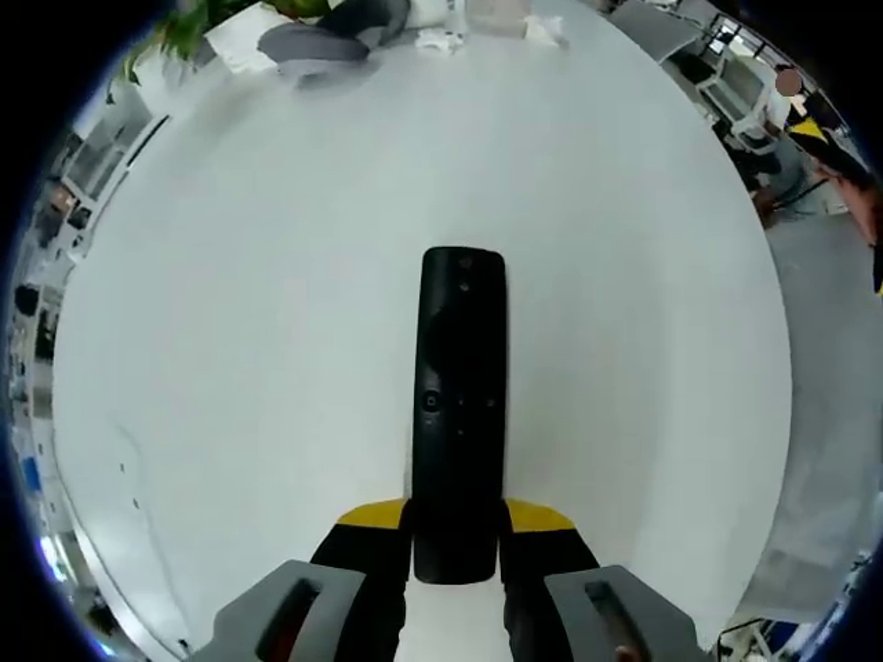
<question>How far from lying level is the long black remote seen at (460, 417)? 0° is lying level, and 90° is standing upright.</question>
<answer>1 degree.</answer>
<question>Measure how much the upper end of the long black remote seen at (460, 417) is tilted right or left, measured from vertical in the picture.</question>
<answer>3 degrees right.</answer>
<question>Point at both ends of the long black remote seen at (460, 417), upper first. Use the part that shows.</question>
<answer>(468, 247) and (451, 584)</answer>
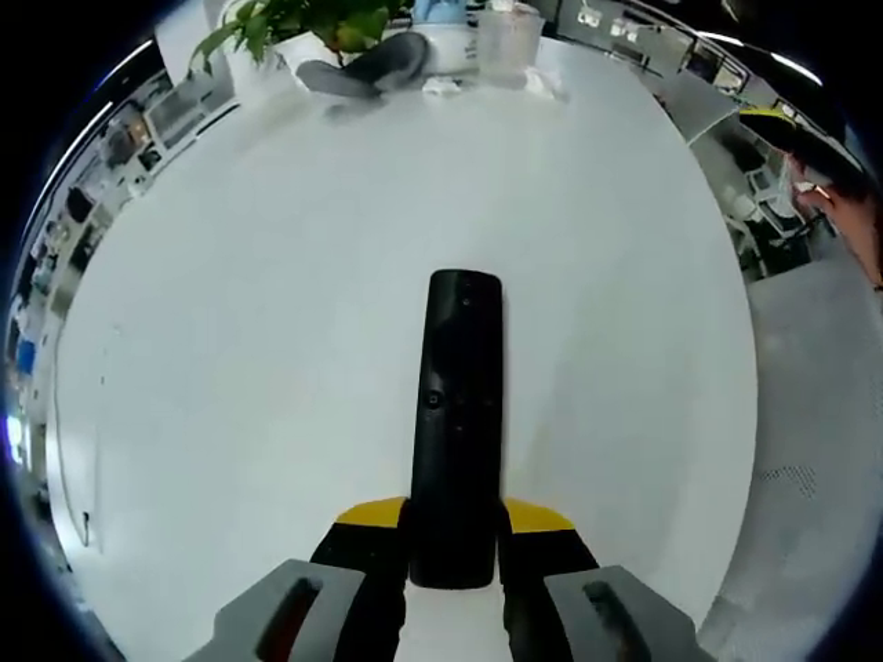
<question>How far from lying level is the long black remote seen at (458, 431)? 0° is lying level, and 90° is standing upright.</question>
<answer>1 degree.</answer>
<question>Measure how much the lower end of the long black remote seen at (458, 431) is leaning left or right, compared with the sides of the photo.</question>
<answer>4 degrees left.</answer>
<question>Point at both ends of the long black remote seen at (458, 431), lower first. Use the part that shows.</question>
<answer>(446, 588) and (469, 271)</answer>
